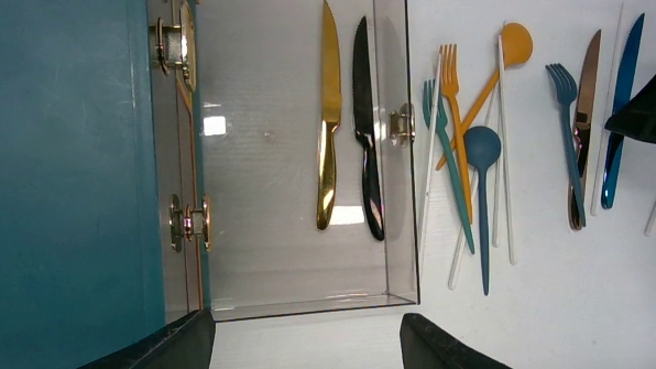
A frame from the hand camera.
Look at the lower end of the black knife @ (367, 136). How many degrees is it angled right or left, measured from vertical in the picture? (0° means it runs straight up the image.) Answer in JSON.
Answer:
{"direction": "right", "degrees": 5}
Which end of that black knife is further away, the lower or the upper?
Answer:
upper
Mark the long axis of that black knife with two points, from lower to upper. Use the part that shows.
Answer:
(377, 241) and (356, 18)
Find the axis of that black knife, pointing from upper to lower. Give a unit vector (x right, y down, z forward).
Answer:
x=0.10, y=0.99, z=-0.12
